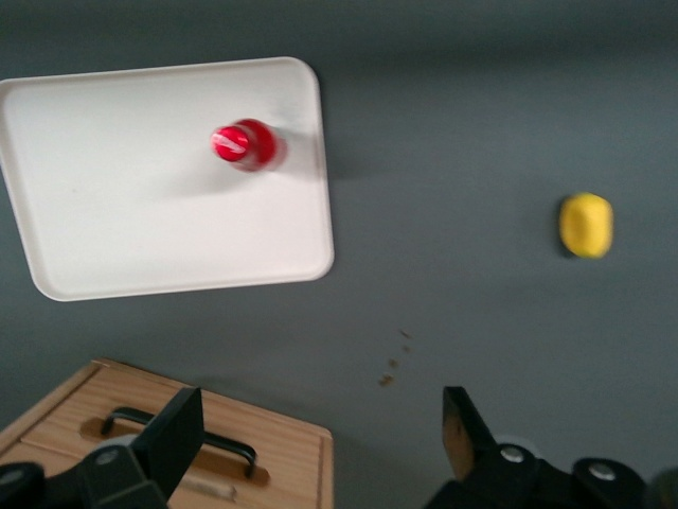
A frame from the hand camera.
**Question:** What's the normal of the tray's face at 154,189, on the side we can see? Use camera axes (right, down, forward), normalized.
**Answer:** [0.03, 0.23, -0.97]

